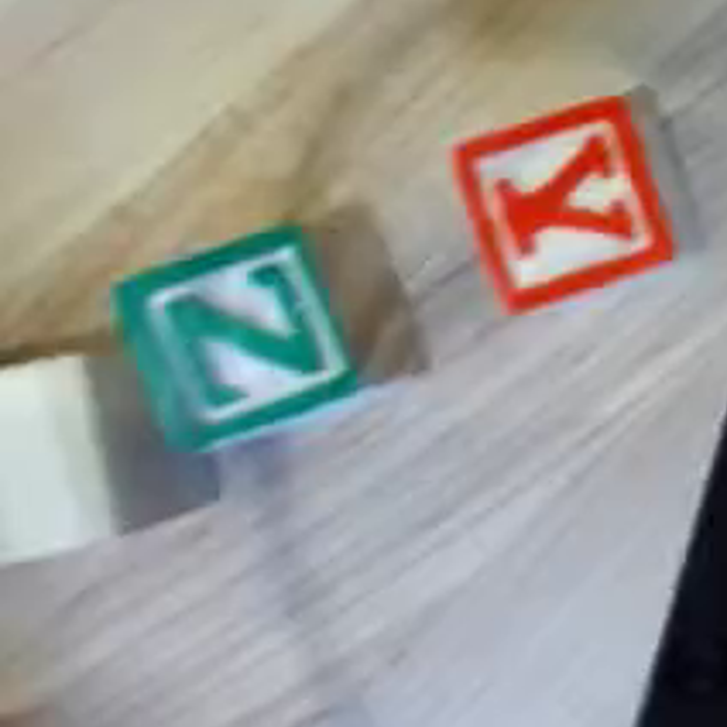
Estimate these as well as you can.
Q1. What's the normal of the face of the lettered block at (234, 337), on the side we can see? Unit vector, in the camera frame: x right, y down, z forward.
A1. [-0.37, 0.06, -0.93]

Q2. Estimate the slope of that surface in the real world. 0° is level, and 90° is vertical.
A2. 1 deg

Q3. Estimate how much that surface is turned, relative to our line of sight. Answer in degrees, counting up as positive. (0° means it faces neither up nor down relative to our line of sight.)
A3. -3

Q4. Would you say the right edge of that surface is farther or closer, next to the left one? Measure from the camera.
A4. closer

